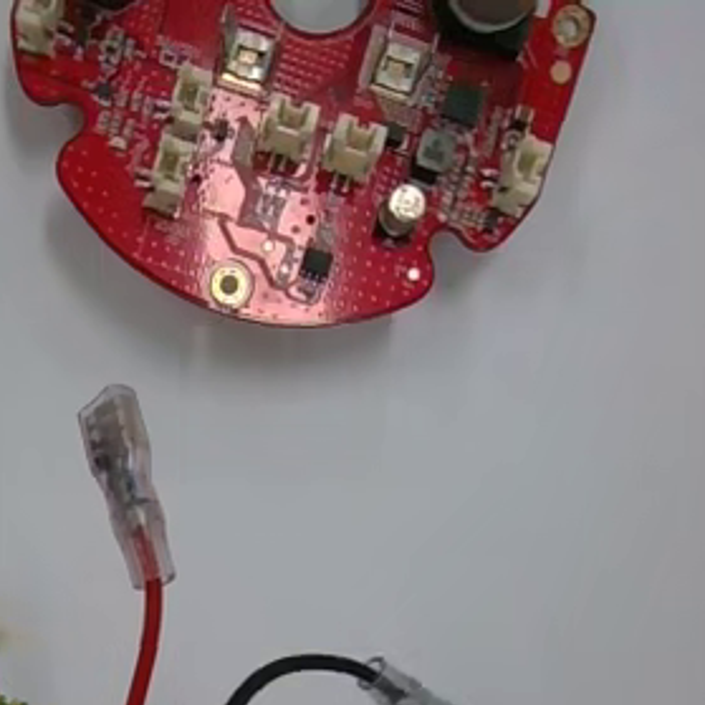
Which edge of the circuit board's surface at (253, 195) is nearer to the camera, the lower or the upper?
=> Lower
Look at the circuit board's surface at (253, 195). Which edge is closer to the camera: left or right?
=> Left
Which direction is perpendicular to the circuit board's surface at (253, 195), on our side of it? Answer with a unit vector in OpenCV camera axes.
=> x=0.23, y=-0.15, z=-0.96
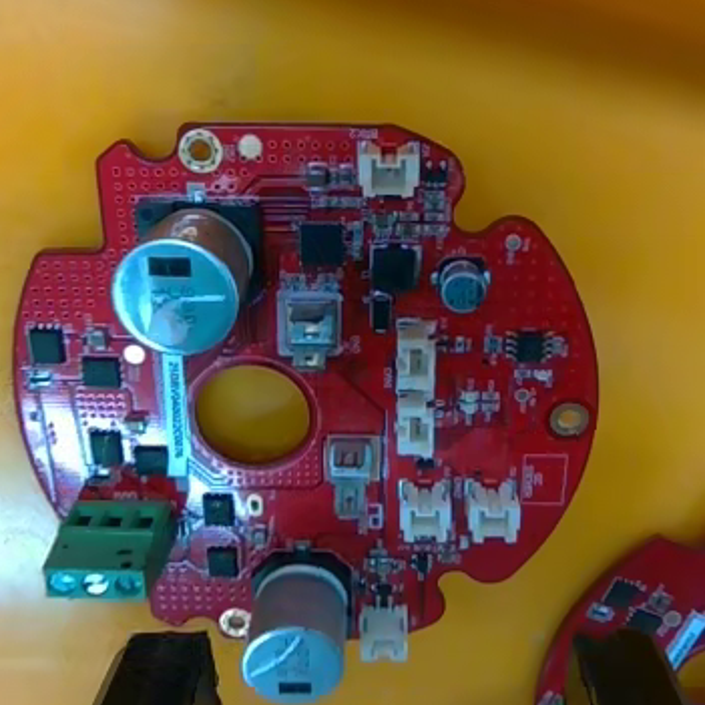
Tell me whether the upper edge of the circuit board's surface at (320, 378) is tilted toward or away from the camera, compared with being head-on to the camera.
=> Toward
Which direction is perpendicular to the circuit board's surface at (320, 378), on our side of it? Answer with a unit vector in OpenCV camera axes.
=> x=-0.04, y=0.45, z=-0.89
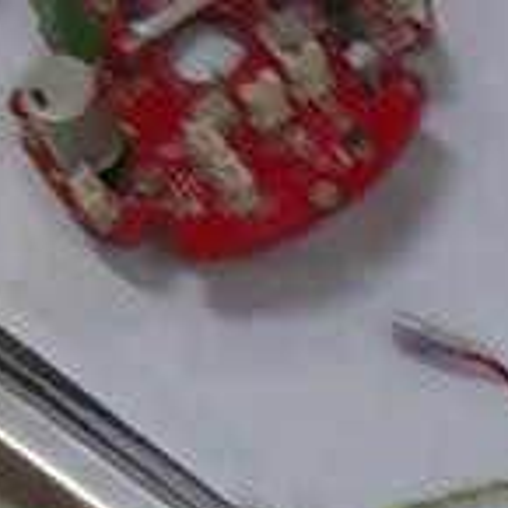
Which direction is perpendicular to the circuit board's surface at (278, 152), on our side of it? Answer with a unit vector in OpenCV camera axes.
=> x=-0.27, y=-0.58, z=-0.77
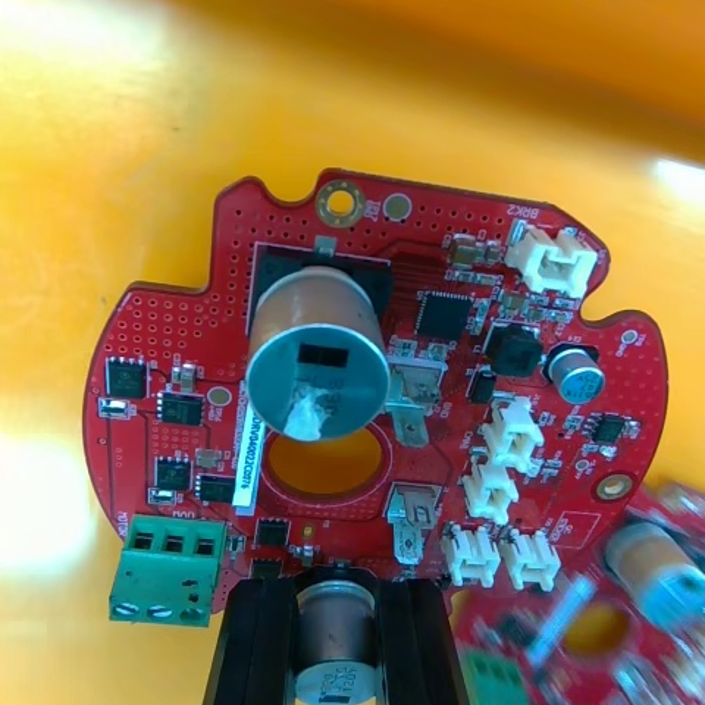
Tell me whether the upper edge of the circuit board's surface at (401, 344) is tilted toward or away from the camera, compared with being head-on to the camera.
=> Toward
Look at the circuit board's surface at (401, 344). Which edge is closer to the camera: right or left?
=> Left
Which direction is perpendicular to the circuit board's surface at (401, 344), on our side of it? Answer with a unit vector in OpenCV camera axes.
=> x=0.13, y=0.46, z=-0.88
